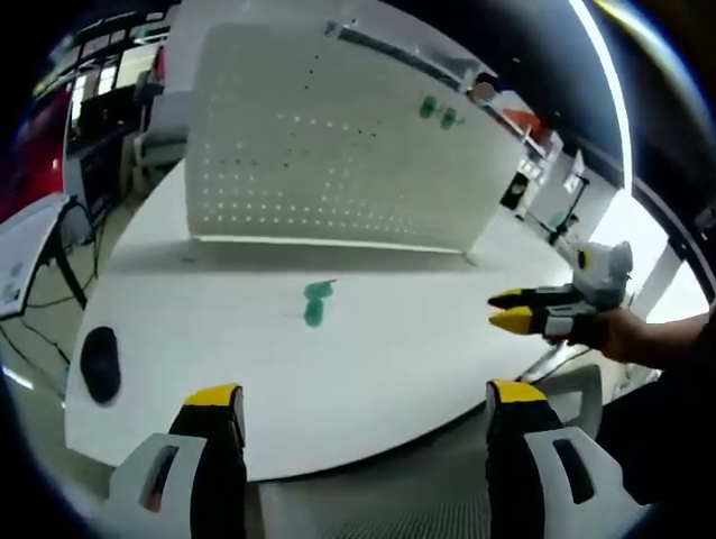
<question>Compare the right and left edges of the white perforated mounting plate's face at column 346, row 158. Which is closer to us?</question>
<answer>left</answer>
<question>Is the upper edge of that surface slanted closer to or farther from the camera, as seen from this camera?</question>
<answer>closer</answer>
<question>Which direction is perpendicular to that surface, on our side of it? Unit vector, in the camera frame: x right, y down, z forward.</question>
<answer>x=0.33, y=0.68, z=-0.66</answer>
